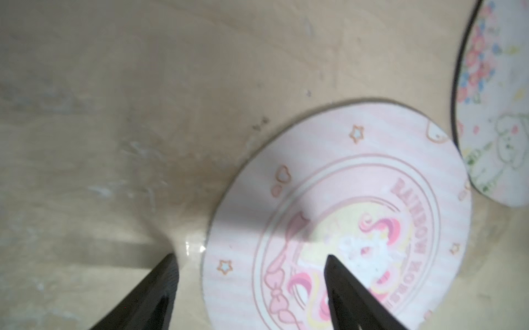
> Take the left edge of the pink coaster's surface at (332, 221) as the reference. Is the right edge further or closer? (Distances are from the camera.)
Further.
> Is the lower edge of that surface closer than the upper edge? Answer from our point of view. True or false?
False.
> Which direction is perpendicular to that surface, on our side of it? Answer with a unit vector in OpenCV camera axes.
(0.22, 0.26, -0.94)
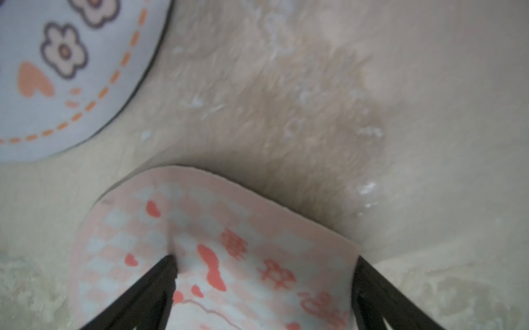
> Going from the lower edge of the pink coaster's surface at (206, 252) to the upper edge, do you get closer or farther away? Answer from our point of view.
Closer.
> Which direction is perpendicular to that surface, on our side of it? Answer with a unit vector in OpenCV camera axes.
(-0.11, 0.25, -0.96)
